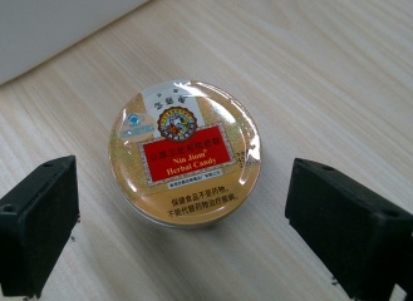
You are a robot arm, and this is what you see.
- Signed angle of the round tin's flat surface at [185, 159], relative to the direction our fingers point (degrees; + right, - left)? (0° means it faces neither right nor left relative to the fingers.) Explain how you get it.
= Normal (right, down, forward): x=0.16, y=-0.32, z=-0.93
Fingers: x=-0.18, y=-0.31, z=0.93
Result: -2
